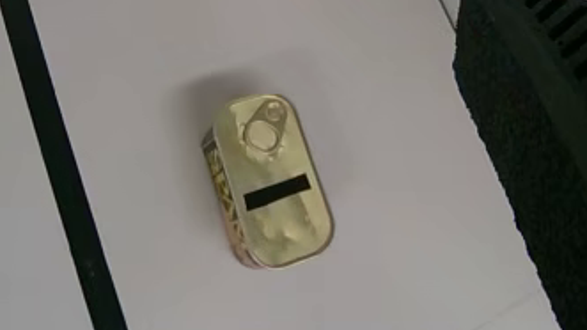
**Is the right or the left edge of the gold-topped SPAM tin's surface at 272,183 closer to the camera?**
Left

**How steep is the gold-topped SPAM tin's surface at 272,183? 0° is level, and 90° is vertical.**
1 degree

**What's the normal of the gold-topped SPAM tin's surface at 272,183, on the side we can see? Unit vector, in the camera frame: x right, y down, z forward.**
[0.30, -0.17, -0.94]

